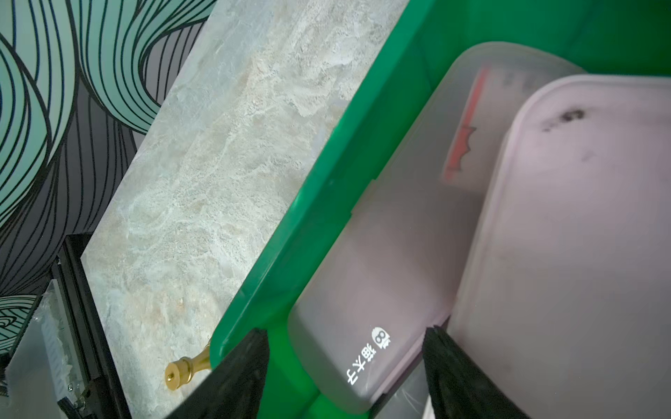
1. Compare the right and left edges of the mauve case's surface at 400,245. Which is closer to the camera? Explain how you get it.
Normal (right, down, forward): (-0.43, -0.05, -0.90)
Result: Right
